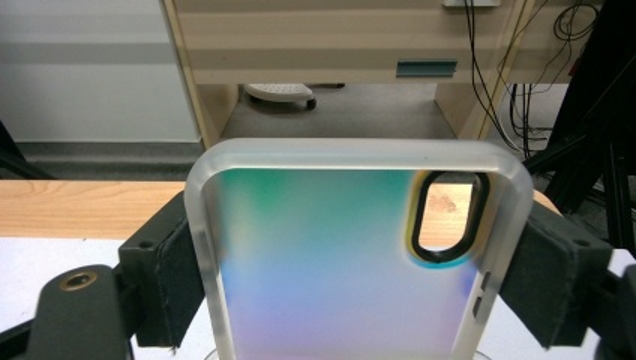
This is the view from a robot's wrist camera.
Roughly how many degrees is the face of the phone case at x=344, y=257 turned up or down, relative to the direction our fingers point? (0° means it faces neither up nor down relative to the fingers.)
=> Down by 8 deg.
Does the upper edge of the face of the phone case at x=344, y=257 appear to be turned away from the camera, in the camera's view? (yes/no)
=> No.
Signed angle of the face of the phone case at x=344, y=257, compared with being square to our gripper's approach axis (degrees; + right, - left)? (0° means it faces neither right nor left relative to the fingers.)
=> 2
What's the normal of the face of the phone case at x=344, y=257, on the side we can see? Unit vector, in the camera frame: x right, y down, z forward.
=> (0.05, 0.44, -0.89)
